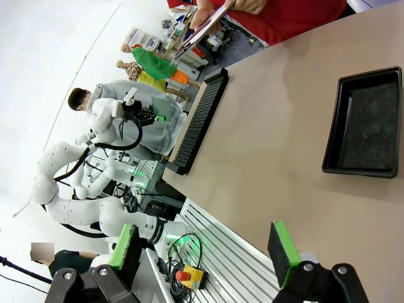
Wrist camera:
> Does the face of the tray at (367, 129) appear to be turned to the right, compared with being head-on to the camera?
No
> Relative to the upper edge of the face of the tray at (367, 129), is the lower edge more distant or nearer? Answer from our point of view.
Nearer
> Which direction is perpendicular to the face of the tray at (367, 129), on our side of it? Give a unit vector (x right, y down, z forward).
[-0.85, -0.39, -0.35]
